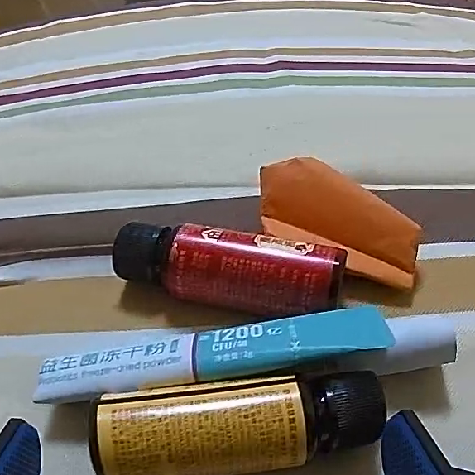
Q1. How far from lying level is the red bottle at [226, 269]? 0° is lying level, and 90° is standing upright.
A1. 3 degrees

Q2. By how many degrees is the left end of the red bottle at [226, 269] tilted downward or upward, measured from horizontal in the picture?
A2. Up by 10 degrees

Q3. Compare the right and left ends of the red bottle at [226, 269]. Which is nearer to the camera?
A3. Right

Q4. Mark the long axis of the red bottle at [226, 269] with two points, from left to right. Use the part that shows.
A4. [111, 249] and [341, 291]

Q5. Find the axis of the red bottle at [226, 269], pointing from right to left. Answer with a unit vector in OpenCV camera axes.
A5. (-0.95, -0.16, 0.26)

